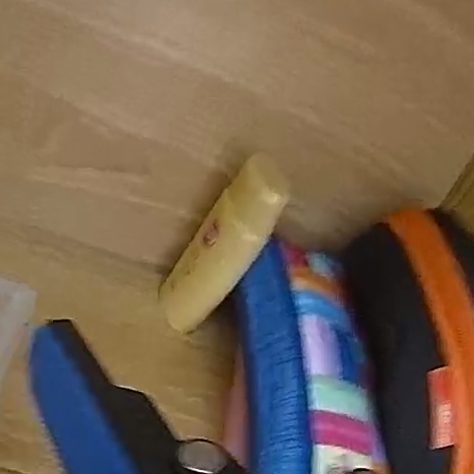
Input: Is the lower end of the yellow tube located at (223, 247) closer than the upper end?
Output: nope
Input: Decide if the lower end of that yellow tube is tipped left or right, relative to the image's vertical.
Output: left
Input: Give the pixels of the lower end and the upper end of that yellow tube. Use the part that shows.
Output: (167, 325) and (274, 165)
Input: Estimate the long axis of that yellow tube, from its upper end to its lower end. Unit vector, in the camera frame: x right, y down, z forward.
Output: [-0.51, 0.72, 0.47]
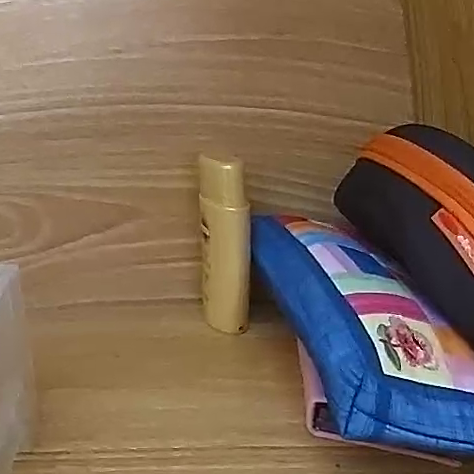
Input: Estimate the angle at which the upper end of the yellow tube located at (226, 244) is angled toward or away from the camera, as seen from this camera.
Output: toward by 19°
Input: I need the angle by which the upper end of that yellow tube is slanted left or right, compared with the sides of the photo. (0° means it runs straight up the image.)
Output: left by 1°
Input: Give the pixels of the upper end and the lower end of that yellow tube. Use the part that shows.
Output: (221, 155) and (225, 334)
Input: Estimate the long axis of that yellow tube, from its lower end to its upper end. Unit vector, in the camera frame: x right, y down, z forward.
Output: [0.04, -0.95, -0.31]
